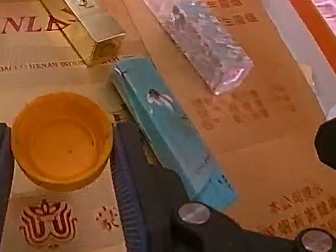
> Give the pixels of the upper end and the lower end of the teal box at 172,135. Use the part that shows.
119,60 and 223,211
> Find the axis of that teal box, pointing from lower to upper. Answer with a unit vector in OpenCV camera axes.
(-0.56, -0.79, 0.24)
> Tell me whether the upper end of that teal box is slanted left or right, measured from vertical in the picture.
Left
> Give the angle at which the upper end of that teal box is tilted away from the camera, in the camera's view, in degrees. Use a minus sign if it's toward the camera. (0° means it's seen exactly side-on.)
13
